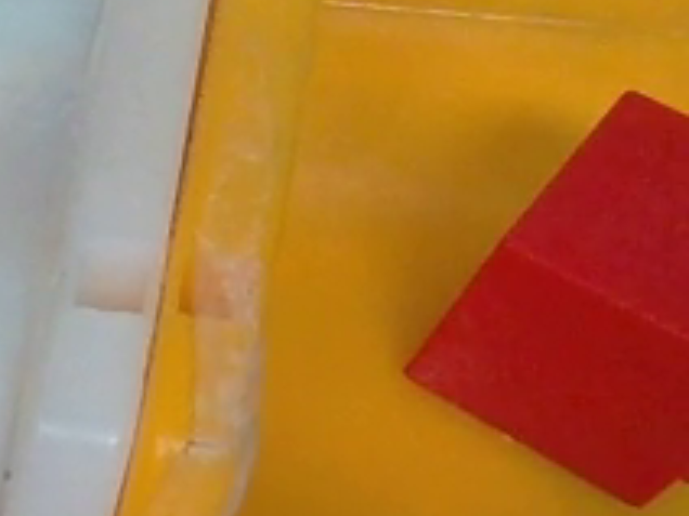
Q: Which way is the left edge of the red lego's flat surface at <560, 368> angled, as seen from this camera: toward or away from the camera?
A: Away from the camera.
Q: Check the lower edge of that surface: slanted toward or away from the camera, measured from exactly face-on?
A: Away from the camera.
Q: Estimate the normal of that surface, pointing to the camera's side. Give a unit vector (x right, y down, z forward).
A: (-0.42, 0.61, -0.67)
